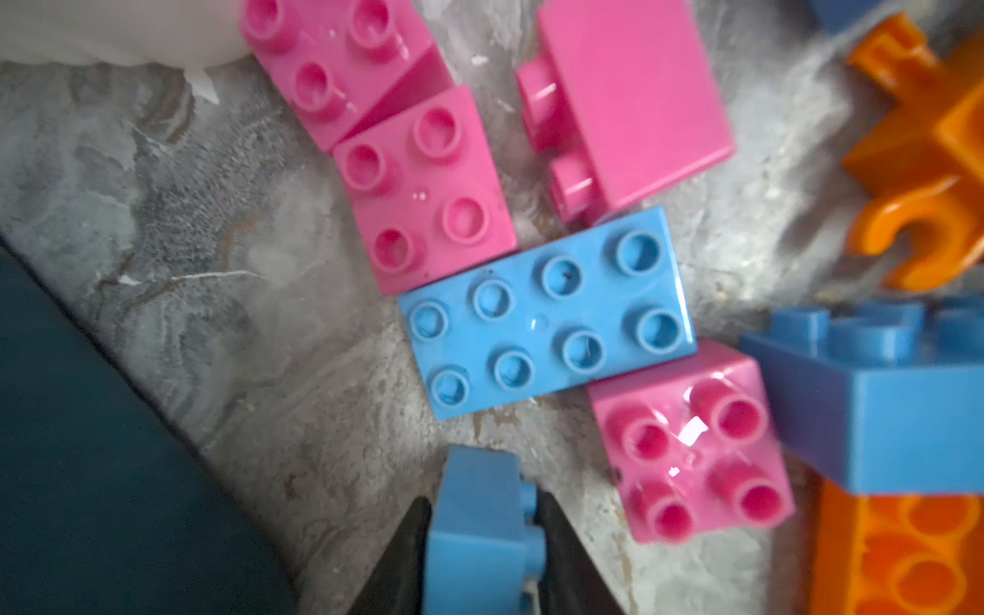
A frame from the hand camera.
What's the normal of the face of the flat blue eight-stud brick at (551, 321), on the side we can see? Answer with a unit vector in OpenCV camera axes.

[-0.13, 0.13, -0.98]

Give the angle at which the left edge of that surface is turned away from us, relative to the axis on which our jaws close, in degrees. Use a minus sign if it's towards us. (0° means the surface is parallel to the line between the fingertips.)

10

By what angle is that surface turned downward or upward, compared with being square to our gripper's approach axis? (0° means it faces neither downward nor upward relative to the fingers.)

upward by 17 deg

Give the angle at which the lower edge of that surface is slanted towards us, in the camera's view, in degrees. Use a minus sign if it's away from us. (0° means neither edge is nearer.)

-10

